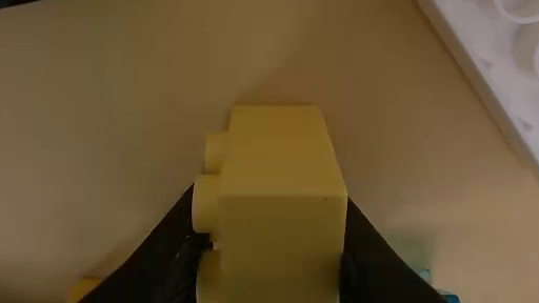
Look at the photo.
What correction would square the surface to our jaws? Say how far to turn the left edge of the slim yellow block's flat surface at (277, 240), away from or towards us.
Turn it 1° towards us
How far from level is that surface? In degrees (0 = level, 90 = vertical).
1°
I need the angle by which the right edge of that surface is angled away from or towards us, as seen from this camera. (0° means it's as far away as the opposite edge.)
2° away
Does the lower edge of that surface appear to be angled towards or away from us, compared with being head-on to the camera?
Away
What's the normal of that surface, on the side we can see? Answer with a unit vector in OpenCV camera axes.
[0.01, 0.47, -0.88]
